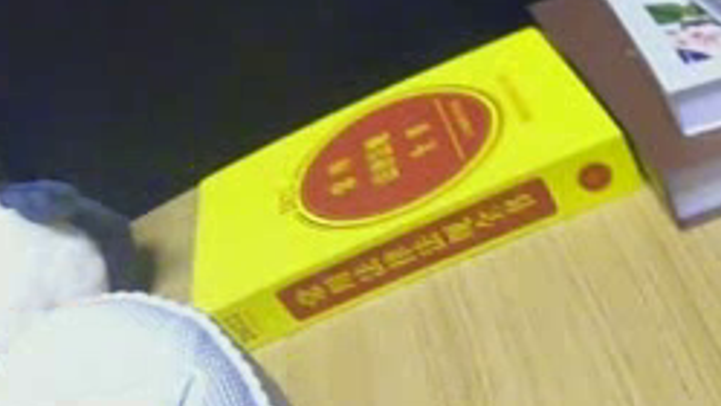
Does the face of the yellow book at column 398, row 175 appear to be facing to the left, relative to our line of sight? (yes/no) Yes.
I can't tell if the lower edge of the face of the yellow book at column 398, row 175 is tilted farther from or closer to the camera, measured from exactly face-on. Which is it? Closer.
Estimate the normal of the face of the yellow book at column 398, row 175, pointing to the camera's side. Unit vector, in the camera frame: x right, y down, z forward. (-0.47, -0.74, -0.48)
